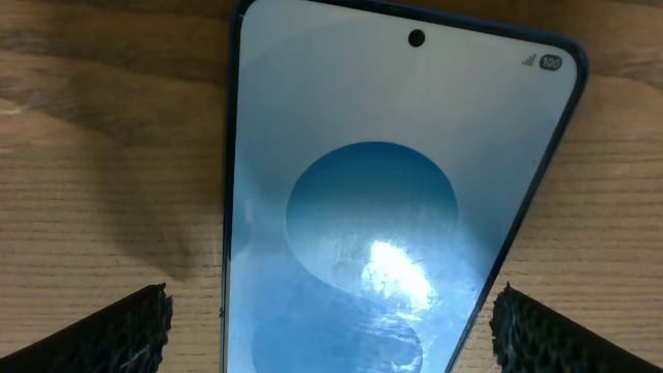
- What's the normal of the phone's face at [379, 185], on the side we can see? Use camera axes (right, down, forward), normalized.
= [-0.02, 0.42, -0.91]
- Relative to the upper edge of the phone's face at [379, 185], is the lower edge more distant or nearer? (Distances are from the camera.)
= more distant
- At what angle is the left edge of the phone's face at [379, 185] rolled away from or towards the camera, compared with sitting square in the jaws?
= 1 degree away from the camera
